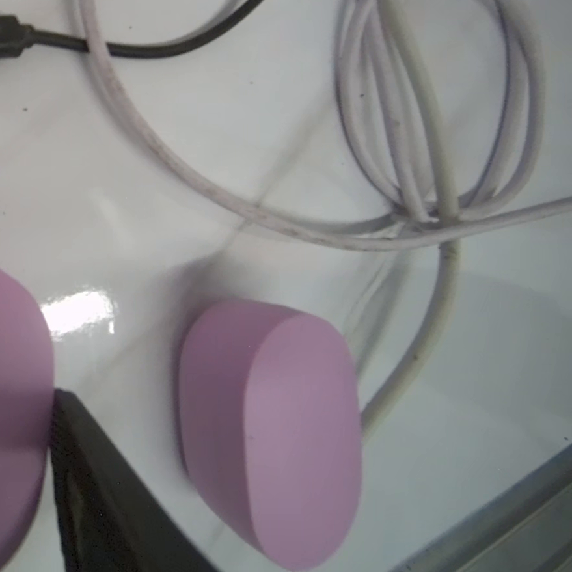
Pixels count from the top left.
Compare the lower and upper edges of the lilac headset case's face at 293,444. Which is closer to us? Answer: The upper edge
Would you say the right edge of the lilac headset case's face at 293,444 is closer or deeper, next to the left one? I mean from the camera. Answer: Deeper
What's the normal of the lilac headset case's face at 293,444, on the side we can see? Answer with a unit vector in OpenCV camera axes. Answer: x=0.81, y=0.12, z=-0.57
